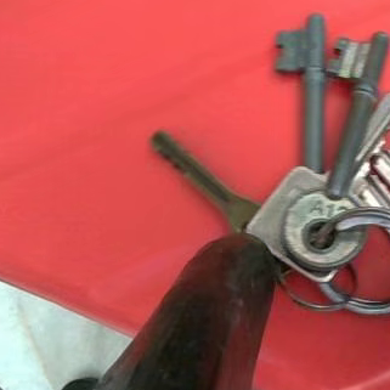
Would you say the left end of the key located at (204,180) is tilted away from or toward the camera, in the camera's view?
away
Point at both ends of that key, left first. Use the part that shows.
(153,135) and (251,221)
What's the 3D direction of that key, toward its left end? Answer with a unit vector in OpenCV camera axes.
x=-0.67, y=-0.62, z=0.42
